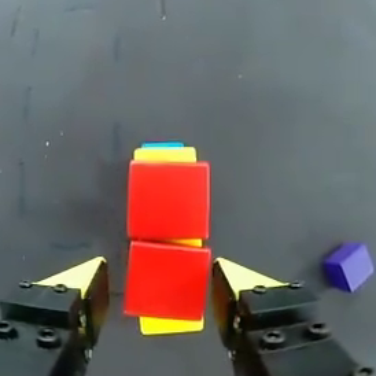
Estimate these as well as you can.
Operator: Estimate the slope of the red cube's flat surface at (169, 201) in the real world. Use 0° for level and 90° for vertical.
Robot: 5 deg
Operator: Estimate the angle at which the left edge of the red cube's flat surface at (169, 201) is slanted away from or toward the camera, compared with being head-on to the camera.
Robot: toward by 2 deg
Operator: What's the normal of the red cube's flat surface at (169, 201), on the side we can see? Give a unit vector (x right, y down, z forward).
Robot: x=0.10, y=-0.03, z=-0.99
